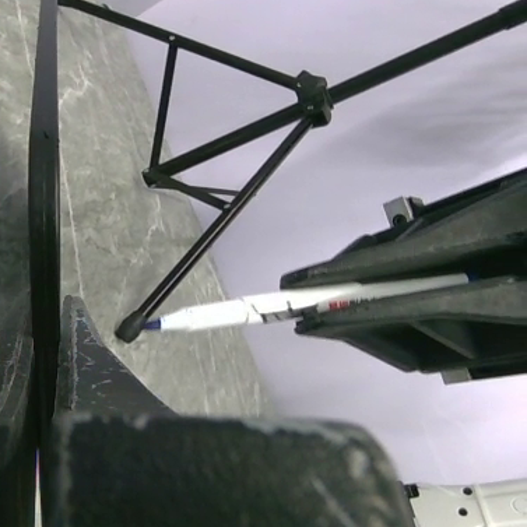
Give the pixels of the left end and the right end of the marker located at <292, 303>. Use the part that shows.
<144, 327> and <468, 275>

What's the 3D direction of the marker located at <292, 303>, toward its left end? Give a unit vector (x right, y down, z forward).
[-0.85, 0.13, -0.50]

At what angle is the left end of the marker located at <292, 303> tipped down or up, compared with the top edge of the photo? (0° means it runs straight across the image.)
down by 9 degrees

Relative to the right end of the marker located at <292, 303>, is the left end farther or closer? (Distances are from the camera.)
closer

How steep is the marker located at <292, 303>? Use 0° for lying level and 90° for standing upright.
48 degrees

